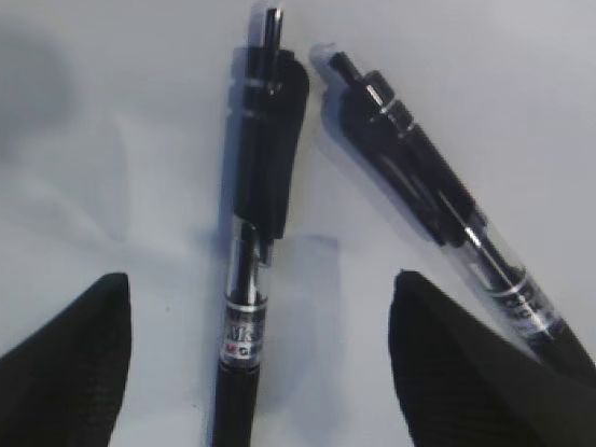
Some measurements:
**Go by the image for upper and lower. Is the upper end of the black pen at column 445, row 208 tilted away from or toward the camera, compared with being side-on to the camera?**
Toward the camera.

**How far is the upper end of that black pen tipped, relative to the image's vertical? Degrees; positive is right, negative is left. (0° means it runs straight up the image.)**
-38

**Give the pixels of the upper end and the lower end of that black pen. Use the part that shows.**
column 327, row 60 and column 589, row 388

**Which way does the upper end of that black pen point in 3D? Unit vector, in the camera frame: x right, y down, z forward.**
(-0.62, -0.72, -0.29)

